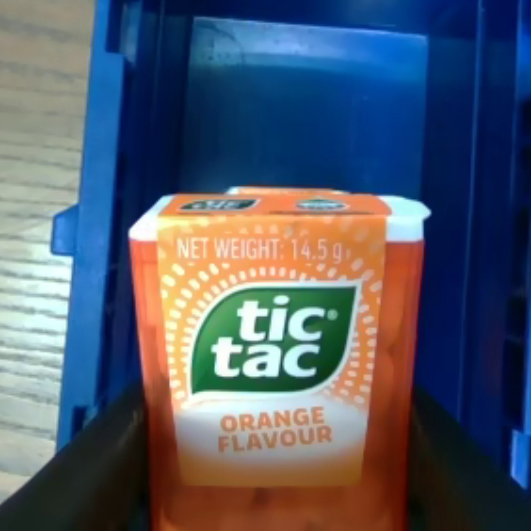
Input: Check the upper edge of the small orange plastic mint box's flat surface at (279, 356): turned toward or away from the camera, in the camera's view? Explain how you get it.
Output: Normal (right, down, forward): (-0.02, 0.25, -0.97)
Result: Toward
